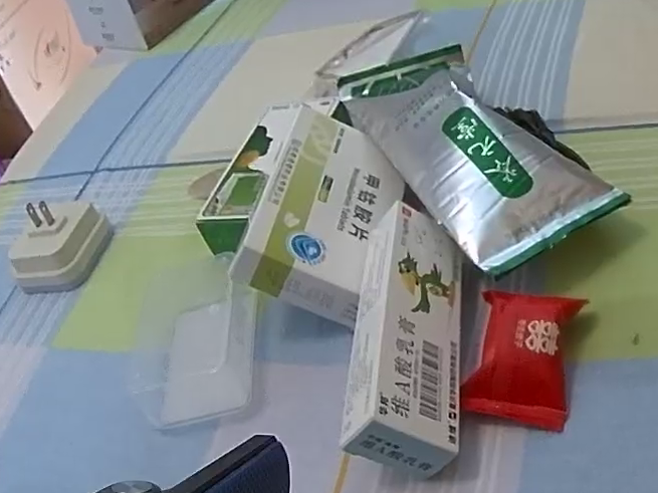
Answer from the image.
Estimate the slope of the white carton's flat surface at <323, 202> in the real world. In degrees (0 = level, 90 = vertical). 41 degrees
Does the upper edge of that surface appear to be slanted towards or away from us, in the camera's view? away from us
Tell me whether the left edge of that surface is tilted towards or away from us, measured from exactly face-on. towards us
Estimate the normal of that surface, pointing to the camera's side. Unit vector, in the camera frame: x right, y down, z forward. [0.37, -0.63, -0.68]
